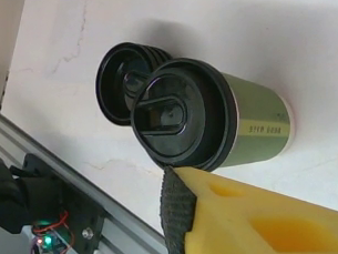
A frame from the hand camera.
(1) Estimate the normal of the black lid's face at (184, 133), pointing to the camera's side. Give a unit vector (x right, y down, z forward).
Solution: (-0.70, -0.04, -0.72)
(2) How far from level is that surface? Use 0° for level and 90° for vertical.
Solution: 2°
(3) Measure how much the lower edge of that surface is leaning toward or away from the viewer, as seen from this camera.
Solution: Toward by 3°
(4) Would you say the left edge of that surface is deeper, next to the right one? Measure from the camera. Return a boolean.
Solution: True
